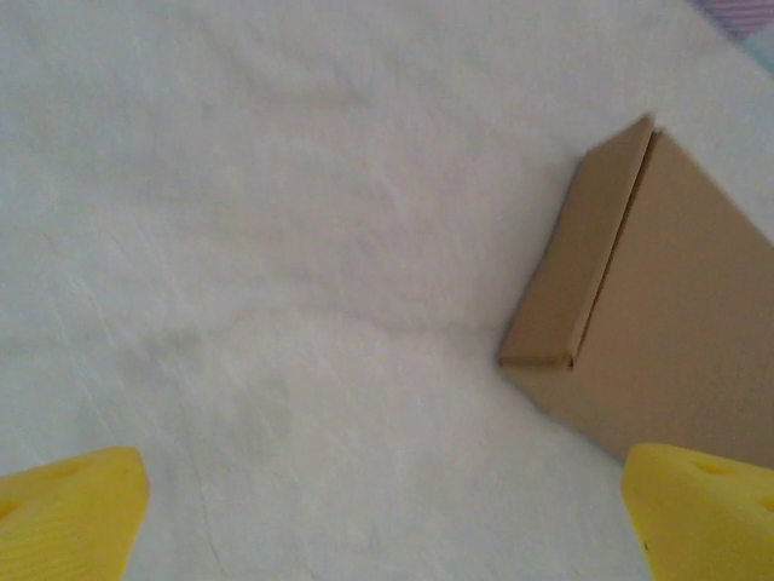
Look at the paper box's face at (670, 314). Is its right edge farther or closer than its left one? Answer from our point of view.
Farther
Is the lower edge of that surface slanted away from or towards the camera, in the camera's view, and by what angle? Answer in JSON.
{"direction": "towards", "degrees": 8}
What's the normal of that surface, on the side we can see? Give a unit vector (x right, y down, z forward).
[0.41, -0.11, -0.91]
